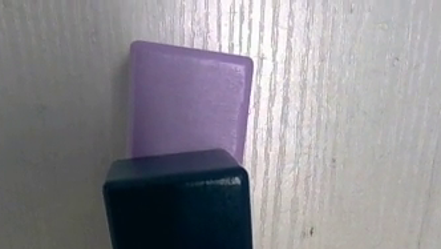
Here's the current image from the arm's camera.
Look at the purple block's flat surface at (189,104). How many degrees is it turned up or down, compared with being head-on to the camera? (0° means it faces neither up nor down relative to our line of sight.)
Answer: 0°.
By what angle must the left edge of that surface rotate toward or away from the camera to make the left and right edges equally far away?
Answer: Turn it 5° away from the camera.
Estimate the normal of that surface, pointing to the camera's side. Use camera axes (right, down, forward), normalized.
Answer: (0.13, 0.04, -0.99)
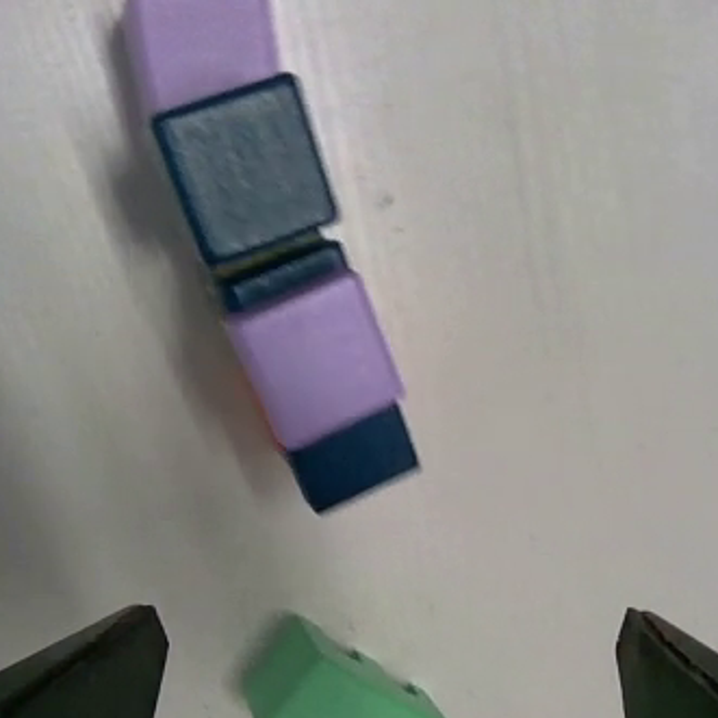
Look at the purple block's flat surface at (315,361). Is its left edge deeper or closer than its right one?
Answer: Closer.
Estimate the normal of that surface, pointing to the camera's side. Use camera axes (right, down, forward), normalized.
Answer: (0.25, 0.17, -0.95)
